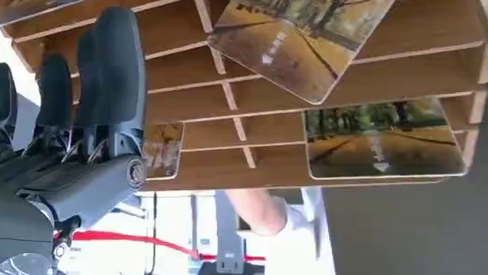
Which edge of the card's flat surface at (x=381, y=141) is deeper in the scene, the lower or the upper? The upper edge
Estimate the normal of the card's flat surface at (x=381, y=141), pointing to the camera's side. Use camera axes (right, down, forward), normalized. [-0.15, -0.58, -0.80]
